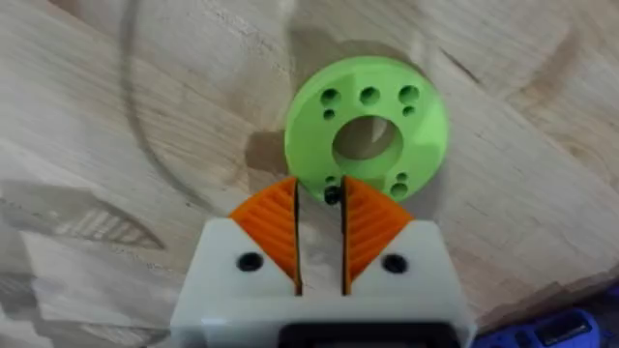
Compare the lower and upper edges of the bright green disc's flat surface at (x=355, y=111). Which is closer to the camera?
The upper edge.

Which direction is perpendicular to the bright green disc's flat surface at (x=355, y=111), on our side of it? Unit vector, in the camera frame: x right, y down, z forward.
[0.01, 0.52, -0.85]

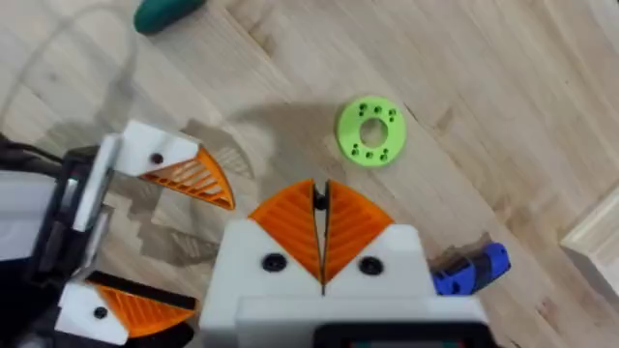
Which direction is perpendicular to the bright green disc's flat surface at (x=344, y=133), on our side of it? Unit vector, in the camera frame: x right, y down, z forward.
[0.12, 0.16, -0.98]

